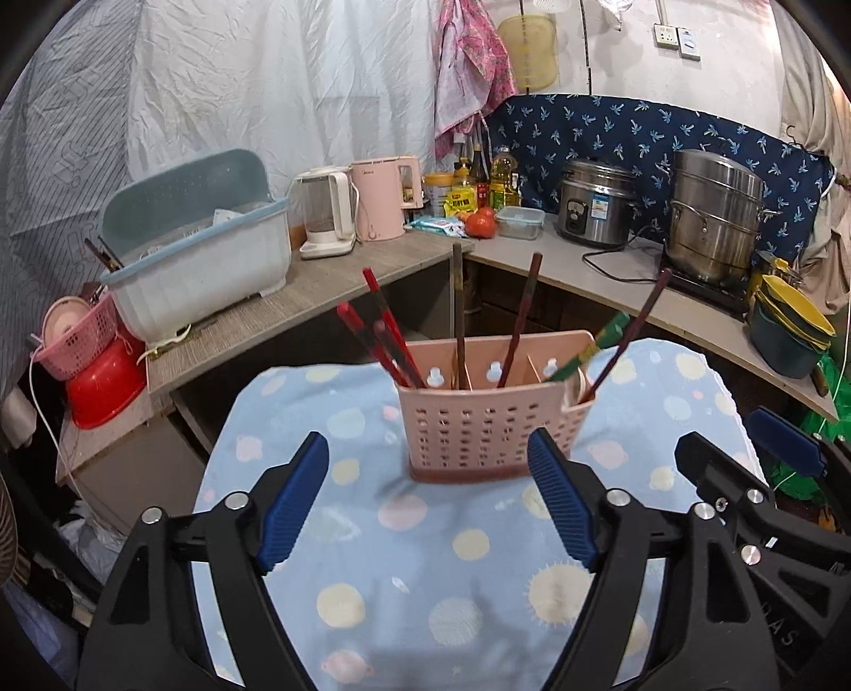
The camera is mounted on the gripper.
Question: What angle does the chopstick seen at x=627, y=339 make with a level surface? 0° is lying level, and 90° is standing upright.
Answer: 64 degrees

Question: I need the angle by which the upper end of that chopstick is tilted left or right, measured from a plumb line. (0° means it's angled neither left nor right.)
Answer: 14 degrees right

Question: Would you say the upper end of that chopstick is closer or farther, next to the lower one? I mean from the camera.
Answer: Closer

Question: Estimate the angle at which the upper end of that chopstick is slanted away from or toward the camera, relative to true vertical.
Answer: 23 degrees away from the camera

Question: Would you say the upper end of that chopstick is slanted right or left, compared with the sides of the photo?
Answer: Right

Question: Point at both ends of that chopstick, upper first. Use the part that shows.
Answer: x=668, y=268 and x=580, y=406

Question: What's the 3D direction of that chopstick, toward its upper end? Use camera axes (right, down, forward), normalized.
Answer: x=0.36, y=-0.80, z=-0.47

